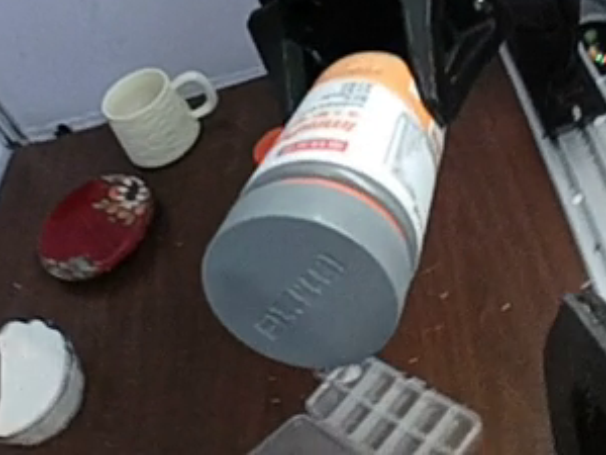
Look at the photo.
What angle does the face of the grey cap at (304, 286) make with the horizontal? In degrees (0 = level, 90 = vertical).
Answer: 68 deg.
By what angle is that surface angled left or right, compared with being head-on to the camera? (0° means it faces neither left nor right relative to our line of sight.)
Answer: 17 deg left.
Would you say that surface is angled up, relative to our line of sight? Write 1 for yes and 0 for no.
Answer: 0
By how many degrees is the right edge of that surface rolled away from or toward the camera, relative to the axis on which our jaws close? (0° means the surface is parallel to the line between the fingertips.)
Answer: 16 deg toward the camera.
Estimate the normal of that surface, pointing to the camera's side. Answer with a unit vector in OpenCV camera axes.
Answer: x=-0.23, y=0.54, z=-0.81
